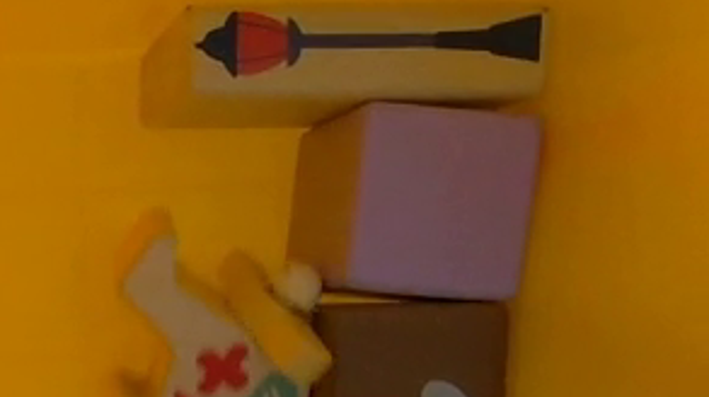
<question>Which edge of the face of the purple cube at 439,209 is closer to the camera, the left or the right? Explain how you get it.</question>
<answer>Normal (right, down, forward): (0.47, -0.06, -0.88)
Result: The left edge.</answer>
